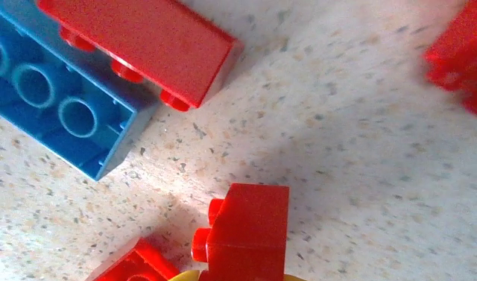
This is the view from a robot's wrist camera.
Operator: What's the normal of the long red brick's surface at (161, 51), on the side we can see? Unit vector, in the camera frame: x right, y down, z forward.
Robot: [-0.11, 0.27, -0.96]
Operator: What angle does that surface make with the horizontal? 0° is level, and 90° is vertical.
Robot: 1°
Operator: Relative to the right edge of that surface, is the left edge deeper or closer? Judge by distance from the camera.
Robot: Deeper
